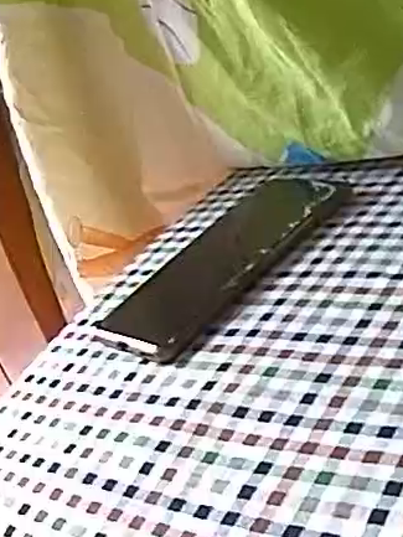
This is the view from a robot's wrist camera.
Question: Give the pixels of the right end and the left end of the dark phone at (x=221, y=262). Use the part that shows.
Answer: (x=337, y=168) and (x=112, y=362)

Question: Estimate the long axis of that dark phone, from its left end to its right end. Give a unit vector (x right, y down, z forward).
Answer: x=0.71, y=-0.55, z=0.43

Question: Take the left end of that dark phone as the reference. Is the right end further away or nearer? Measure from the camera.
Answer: Further away

